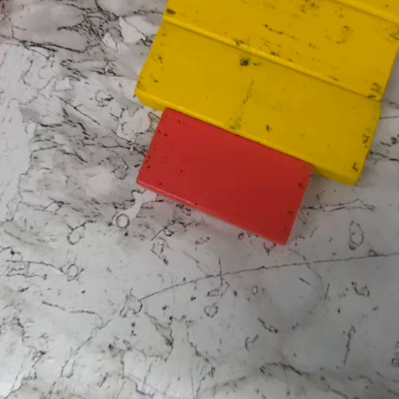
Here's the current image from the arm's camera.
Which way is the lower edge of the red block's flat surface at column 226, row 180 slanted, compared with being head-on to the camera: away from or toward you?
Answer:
Toward
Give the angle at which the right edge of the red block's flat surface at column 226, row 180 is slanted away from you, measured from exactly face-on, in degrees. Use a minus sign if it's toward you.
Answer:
-5
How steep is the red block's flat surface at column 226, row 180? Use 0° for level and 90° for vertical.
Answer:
1°
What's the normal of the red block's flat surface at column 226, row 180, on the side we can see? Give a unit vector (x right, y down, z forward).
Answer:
(-0.13, -0.14, -0.98)
